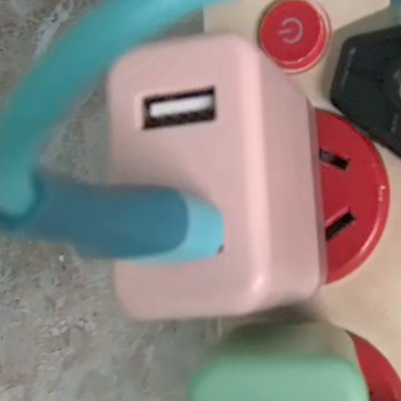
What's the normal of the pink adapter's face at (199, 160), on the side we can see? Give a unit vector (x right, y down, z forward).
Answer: x=-0.28, y=-0.05, z=-0.96
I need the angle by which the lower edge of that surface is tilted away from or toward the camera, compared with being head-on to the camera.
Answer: 7° toward the camera
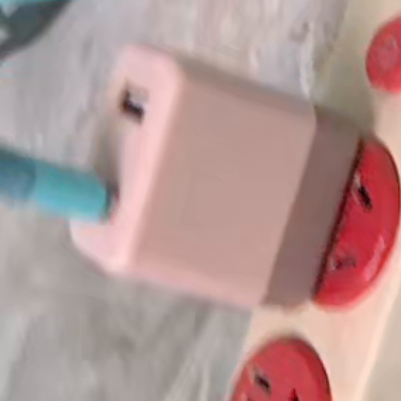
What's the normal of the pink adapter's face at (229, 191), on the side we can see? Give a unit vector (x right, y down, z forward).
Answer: x=0.39, y=0.28, z=-0.88
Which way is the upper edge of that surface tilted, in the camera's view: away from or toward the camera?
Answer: Toward the camera
